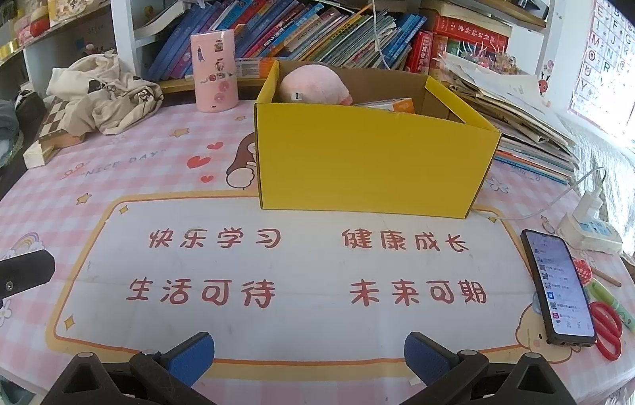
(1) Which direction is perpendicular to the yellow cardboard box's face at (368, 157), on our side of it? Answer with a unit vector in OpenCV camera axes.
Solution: [0.04, 0.63, -0.78]
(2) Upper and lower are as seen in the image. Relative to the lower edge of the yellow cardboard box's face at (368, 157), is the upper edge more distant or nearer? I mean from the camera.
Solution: nearer
